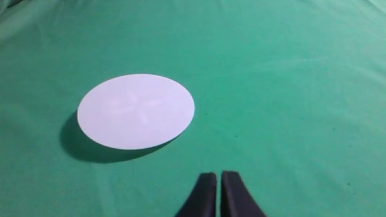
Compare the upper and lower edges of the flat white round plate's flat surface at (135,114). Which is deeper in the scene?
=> Upper
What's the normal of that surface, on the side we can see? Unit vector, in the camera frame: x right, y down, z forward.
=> (-0.01, -0.75, -0.66)
